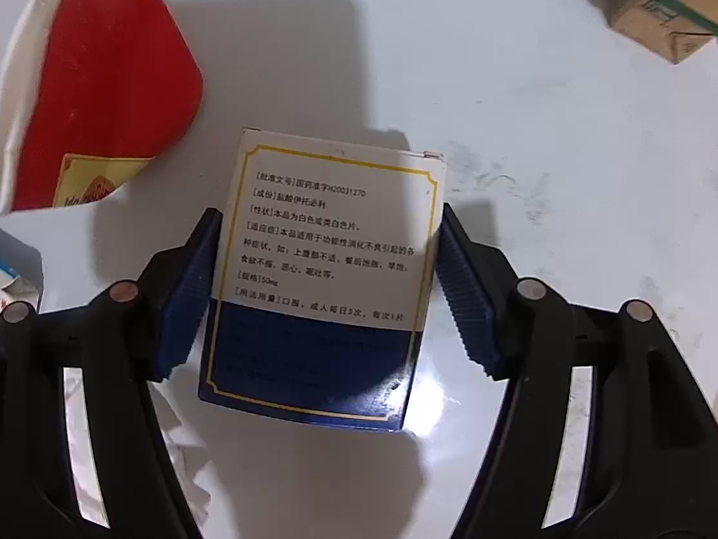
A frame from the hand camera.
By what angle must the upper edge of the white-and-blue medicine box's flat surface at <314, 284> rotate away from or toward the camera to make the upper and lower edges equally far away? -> Turn it 6° away from the camera.
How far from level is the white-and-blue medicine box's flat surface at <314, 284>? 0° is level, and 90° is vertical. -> 1°.
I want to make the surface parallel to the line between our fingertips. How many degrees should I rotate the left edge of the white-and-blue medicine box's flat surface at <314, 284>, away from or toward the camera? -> Turn it 1° away from the camera.
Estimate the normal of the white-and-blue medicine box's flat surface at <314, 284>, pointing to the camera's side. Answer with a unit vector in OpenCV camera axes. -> [0.10, 0.07, -0.99]
